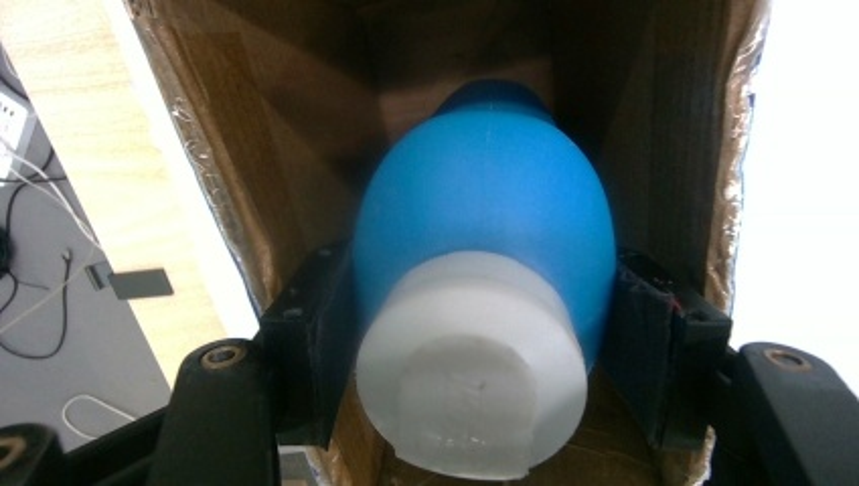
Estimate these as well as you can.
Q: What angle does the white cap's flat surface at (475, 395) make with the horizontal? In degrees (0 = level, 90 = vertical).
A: 4°
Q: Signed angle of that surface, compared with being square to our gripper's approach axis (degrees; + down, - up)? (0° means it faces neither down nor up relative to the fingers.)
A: 1
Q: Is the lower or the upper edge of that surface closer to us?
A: upper
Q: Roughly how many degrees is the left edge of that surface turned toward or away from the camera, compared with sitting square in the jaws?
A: 7° away
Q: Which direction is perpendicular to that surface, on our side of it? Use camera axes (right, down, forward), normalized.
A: [-0.13, 0.32, -0.94]
